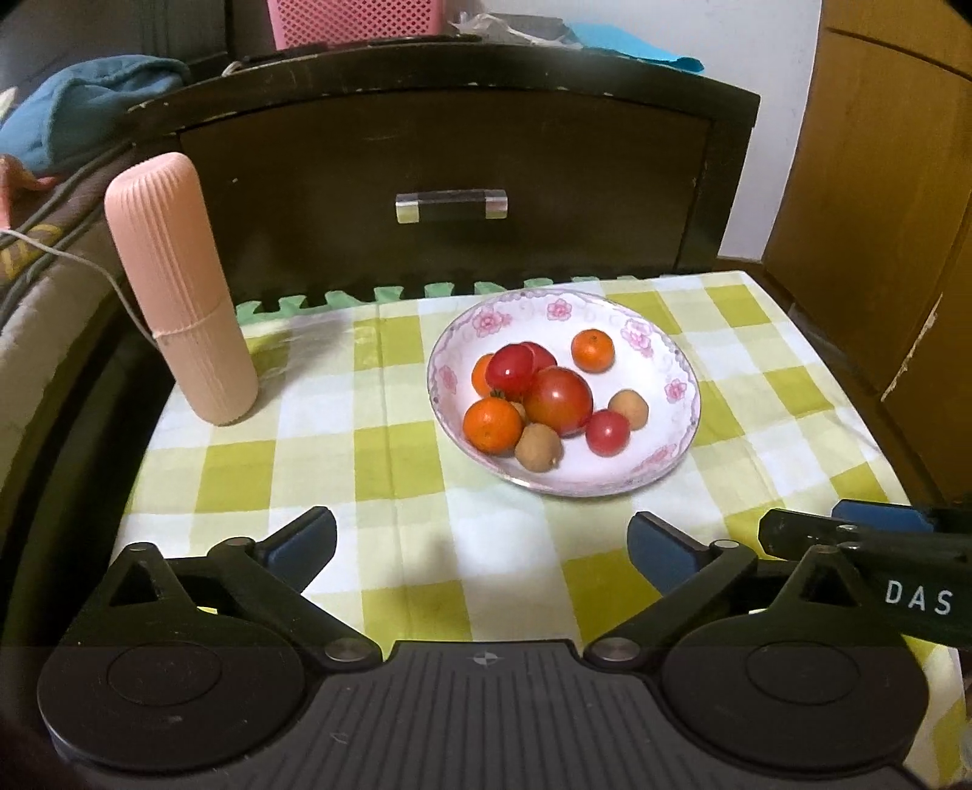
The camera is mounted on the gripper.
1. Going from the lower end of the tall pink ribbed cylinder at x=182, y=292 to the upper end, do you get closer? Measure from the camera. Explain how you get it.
Ends: upper x=144, y=162; lower x=236, y=419
Axis, lower to upper (right, down, forward): (0.07, -0.68, -0.73)
Result: yes
